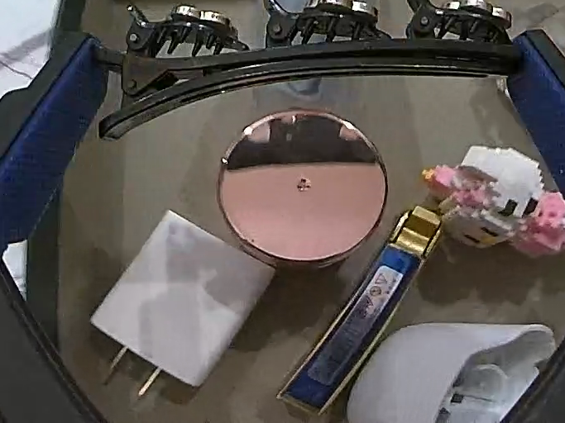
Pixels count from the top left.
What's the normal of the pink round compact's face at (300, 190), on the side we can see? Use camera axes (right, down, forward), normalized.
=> (0.02, -0.09, -1.00)
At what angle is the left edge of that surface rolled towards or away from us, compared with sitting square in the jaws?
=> Towards us by 2 degrees
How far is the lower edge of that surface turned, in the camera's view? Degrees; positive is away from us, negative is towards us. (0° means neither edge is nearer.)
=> -8
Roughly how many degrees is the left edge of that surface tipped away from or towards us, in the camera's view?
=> Towards us by 3 degrees
